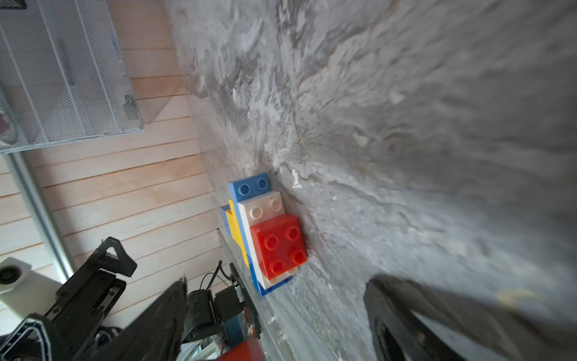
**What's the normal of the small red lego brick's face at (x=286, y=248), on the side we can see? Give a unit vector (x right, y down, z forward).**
(0.46, -0.06, -0.88)

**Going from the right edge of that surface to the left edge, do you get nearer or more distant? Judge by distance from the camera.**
Nearer.

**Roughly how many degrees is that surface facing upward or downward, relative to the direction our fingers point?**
Upward by 31 degrees.

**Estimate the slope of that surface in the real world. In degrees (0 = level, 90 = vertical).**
89 degrees.

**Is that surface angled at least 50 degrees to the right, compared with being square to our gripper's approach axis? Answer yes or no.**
No.

